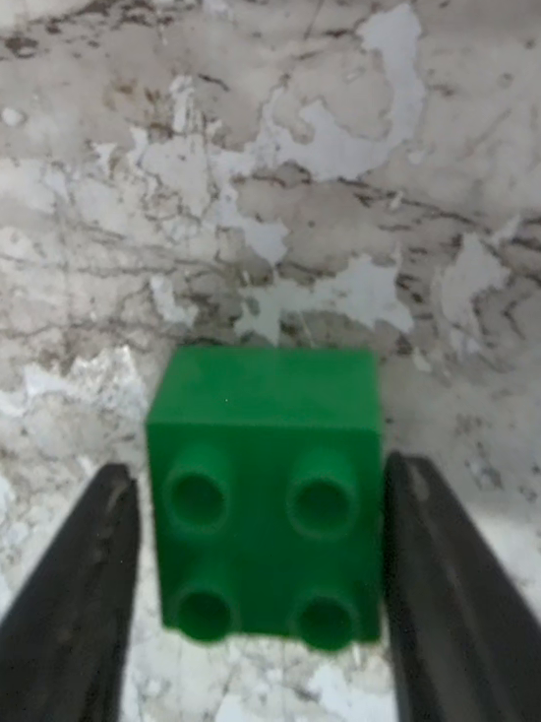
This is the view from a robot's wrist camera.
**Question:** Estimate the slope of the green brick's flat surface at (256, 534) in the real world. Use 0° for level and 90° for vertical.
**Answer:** 5 degrees

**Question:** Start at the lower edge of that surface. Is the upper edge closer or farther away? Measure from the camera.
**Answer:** closer

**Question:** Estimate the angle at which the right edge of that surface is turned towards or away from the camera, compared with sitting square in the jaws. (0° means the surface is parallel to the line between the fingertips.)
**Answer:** towards the camera by 6 degrees

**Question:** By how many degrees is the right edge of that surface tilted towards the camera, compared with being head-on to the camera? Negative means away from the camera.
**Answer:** 6

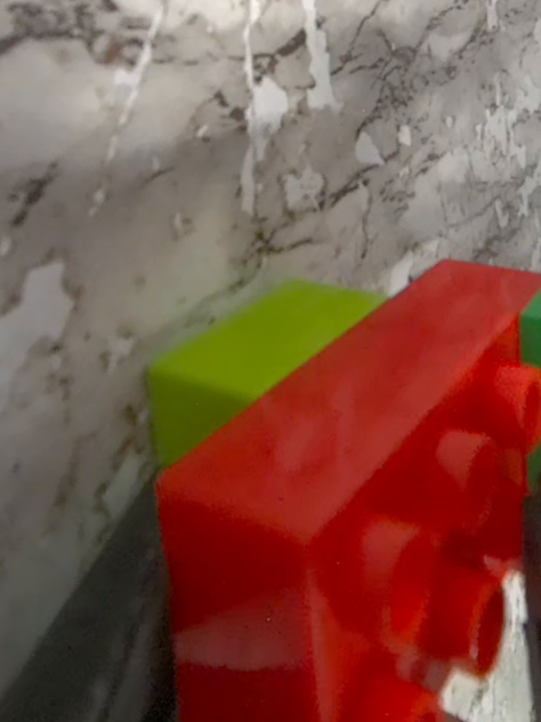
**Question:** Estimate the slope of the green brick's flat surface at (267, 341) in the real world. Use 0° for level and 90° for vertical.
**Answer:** 90 degrees

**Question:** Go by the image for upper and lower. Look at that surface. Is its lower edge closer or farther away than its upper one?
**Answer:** closer

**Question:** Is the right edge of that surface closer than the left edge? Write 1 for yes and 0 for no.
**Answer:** 1

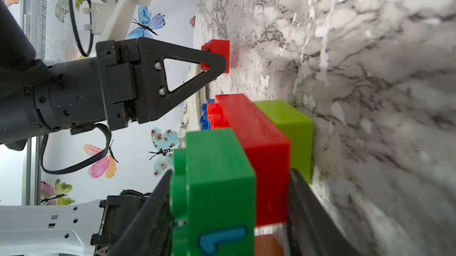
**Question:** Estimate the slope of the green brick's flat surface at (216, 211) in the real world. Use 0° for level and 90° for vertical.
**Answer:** 88 degrees

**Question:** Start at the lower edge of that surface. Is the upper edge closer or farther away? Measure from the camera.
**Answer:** closer

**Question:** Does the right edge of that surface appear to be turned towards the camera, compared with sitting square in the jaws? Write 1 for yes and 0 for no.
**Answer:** 0

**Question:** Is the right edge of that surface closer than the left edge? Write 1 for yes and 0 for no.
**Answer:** 0

